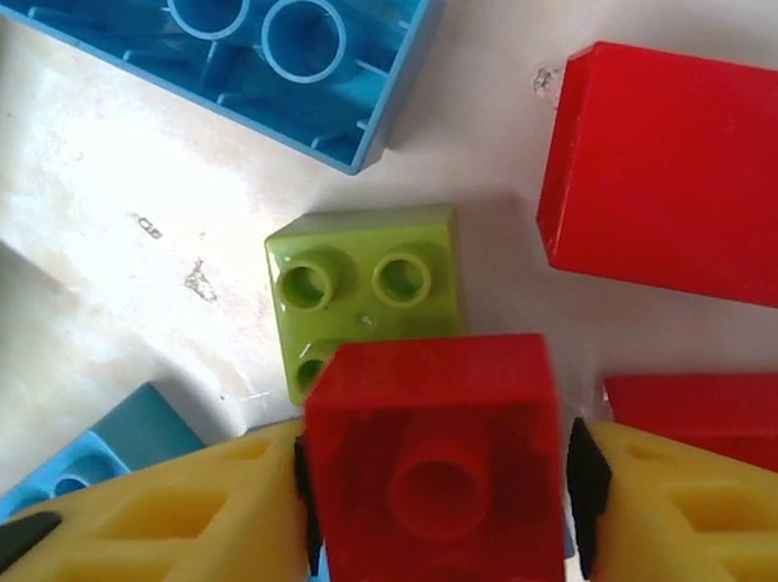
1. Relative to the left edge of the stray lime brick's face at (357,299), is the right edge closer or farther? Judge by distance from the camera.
Closer.
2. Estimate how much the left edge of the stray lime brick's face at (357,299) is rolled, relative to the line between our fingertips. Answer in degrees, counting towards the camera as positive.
-4
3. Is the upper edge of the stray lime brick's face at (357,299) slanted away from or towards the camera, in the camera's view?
Towards the camera.
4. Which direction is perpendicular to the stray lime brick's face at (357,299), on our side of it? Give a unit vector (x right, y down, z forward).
[-0.16, 0.25, -0.96]
